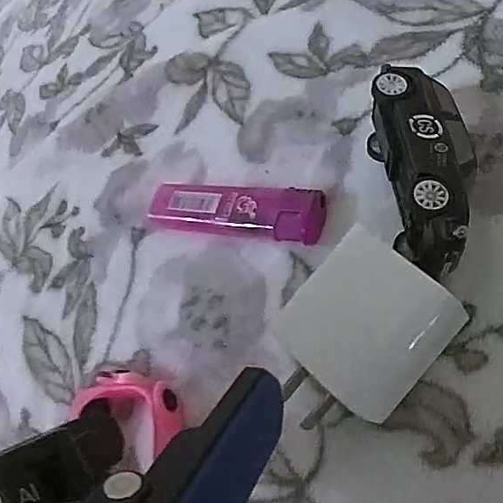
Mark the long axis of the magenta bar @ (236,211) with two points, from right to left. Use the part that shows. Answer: (325,218) and (148,204)
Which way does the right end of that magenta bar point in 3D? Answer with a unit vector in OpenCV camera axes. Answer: [0.82, 0.09, -0.56]
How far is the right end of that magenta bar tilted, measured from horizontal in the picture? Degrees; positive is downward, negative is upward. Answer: 5
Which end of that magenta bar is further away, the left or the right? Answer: left
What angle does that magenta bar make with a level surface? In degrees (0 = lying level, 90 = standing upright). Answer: 0 deg
